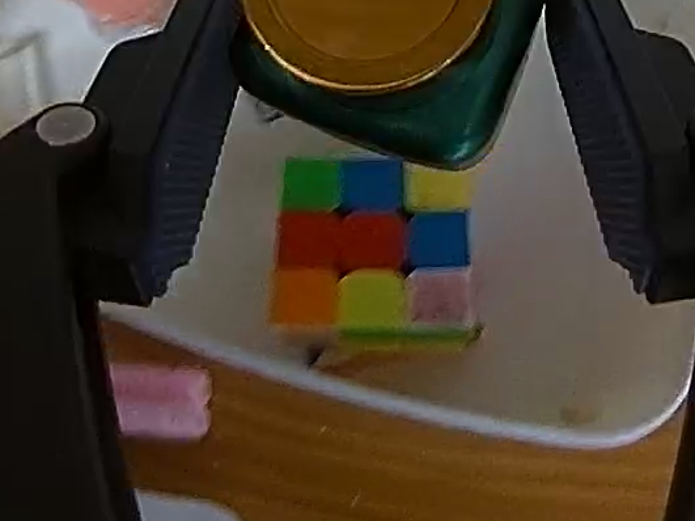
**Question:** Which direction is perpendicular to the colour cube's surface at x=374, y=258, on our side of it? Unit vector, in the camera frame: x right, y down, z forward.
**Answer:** x=-0.07, y=-0.28, z=-0.96

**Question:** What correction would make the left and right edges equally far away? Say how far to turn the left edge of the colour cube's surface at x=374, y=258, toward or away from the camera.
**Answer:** turn it toward the camera by 2°

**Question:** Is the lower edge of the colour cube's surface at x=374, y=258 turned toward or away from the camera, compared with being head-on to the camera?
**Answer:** toward

